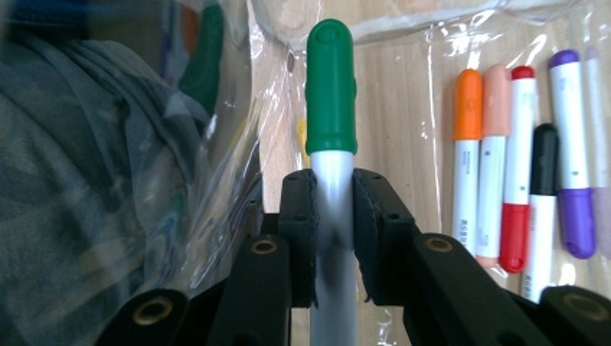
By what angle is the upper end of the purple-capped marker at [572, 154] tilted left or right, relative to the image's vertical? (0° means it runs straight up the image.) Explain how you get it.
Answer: Ends: upper [563, 51]; lower [581, 258]
Result: left by 5°
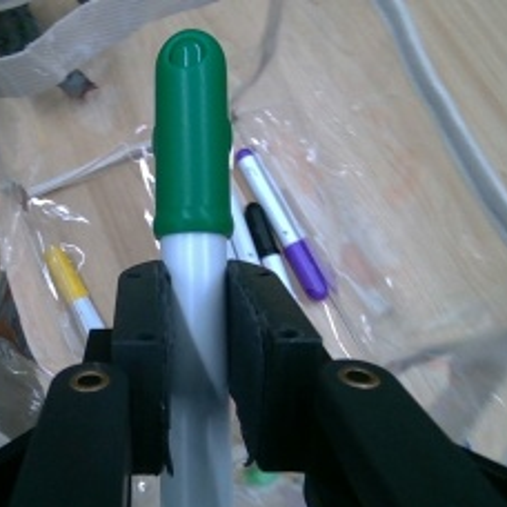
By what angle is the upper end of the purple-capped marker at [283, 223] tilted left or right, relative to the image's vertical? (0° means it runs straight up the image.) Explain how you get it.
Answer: Ends: upper [243, 148]; lower [322, 299]
Result: left by 28°
